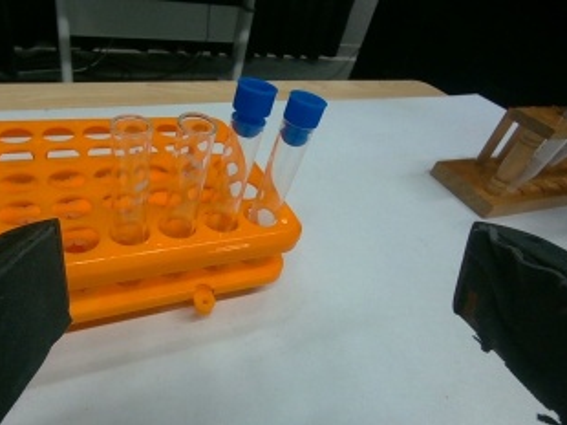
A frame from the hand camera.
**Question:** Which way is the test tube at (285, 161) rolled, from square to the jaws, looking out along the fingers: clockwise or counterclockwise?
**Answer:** clockwise

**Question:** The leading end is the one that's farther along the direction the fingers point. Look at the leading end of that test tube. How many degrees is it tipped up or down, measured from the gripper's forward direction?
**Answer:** 63° down

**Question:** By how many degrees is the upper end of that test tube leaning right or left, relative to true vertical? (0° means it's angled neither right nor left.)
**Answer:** 2° right

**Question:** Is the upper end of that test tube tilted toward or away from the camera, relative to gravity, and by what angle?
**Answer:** 3° toward the camera

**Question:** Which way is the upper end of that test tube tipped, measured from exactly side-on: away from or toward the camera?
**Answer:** toward the camera

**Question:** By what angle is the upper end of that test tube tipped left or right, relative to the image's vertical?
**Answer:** 20° right

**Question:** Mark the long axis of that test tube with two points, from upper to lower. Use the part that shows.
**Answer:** (310, 93) and (261, 225)

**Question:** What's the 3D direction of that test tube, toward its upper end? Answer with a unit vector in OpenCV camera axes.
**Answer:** x=0.29, y=-0.72, z=-0.63

